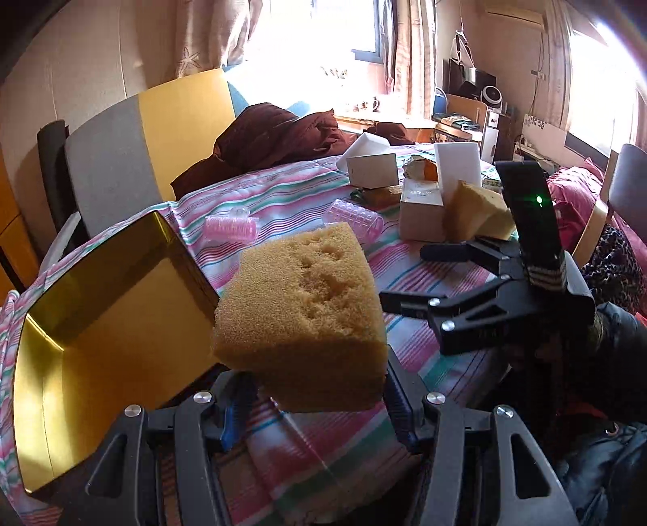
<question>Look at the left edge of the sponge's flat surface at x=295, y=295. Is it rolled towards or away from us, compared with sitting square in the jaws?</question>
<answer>away</answer>
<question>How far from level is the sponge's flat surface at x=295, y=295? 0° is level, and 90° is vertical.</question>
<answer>7°</answer>
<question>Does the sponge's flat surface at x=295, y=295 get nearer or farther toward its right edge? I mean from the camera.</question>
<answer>nearer</answer>
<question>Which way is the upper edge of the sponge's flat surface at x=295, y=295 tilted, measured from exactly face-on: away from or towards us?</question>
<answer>away</answer>
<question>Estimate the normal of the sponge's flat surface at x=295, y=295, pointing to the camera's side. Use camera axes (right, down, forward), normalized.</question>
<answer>[-0.14, -0.69, -0.71]</answer>
